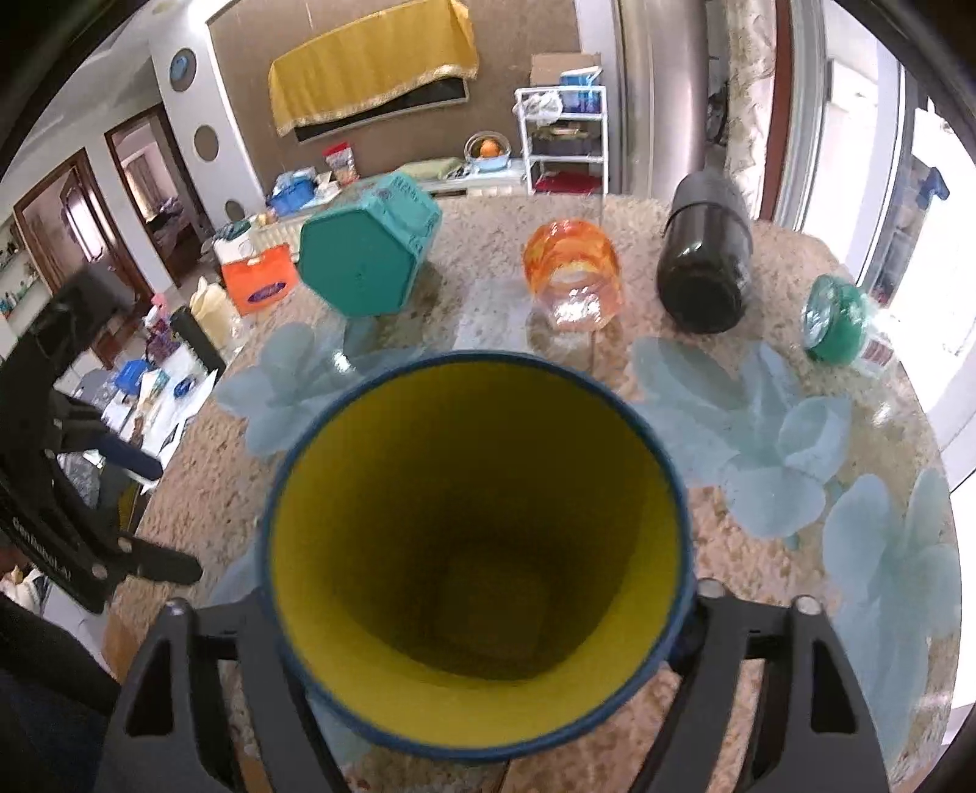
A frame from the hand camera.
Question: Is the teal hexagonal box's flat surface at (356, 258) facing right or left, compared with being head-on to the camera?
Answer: Left

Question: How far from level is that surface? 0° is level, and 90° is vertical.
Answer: 89 deg

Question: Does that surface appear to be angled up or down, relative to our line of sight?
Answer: Down

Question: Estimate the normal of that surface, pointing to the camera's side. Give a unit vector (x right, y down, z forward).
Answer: [-0.12, 0.76, -0.64]

